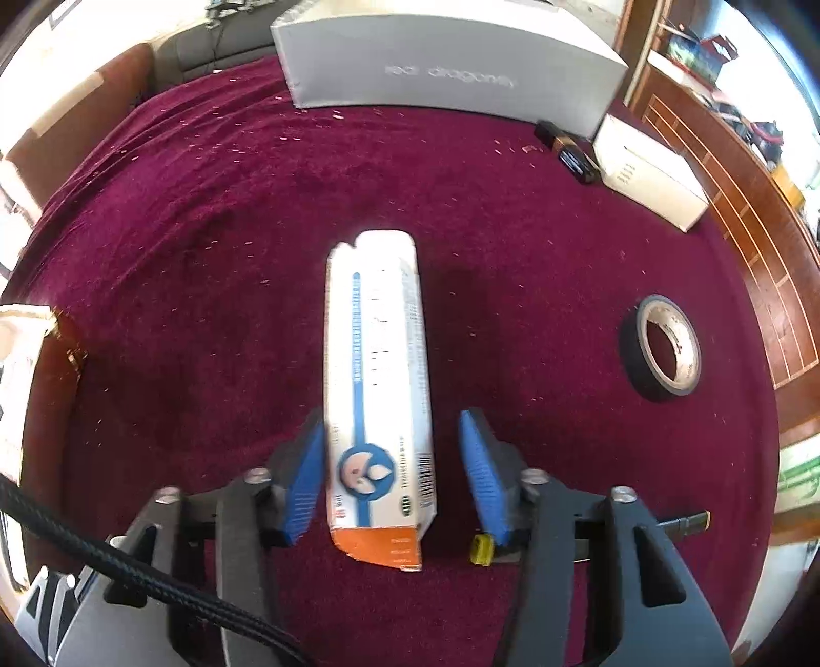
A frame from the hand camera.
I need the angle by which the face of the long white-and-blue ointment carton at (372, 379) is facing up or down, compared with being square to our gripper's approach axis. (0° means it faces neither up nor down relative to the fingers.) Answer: 37 deg up.
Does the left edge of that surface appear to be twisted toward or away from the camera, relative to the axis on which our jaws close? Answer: Away from the camera.
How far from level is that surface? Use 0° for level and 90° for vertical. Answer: 8 deg.
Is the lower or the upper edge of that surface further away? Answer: The upper edge.
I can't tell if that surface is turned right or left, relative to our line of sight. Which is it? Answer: Left.
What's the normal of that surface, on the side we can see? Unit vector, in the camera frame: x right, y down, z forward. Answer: x=-0.09, y=-0.39, z=-0.92
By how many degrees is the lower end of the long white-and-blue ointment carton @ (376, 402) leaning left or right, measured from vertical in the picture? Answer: 1 deg right.
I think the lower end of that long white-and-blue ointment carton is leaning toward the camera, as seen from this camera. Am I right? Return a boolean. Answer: True
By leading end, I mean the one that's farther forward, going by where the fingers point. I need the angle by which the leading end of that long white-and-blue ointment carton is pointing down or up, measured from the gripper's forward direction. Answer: 53 deg up.
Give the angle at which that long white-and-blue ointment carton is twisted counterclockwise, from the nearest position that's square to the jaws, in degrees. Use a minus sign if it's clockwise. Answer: 2
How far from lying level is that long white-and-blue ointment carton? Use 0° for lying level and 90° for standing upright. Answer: 2 deg.
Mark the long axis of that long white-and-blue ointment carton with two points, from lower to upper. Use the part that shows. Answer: (381, 573) and (374, 229)
